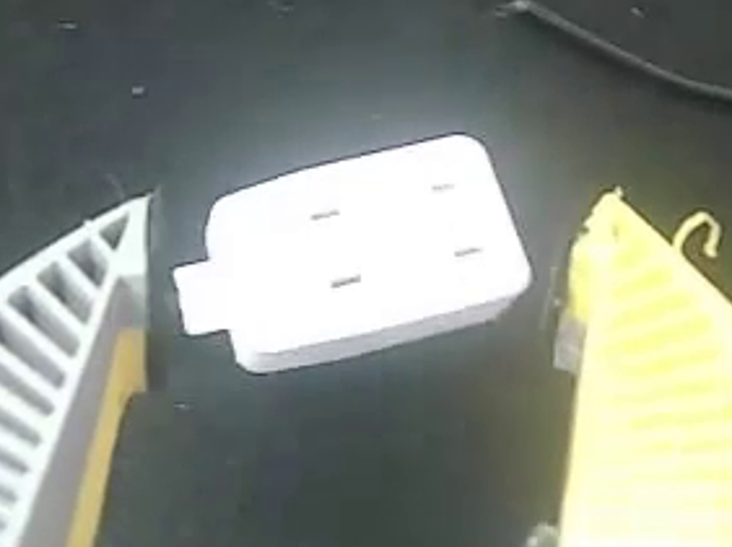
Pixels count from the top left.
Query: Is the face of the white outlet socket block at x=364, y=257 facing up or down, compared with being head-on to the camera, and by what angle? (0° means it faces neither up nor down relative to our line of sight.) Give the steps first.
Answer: Normal (right, down, forward): (0.13, -0.30, -0.94)
Result: 18 deg up
